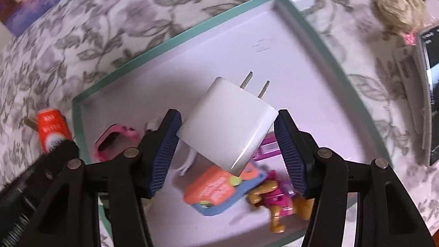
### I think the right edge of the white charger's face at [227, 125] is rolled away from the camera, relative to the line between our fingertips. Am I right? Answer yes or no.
No.

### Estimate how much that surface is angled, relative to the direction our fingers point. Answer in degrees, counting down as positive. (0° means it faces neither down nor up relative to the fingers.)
-43

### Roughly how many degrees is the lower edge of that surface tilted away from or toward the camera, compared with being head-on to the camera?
9 deg toward.

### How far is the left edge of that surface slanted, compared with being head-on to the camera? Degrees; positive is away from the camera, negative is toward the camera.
7

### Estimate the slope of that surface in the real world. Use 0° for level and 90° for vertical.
4 deg.

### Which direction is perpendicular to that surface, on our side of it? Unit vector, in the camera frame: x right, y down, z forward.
[-0.16, -0.17, -0.97]

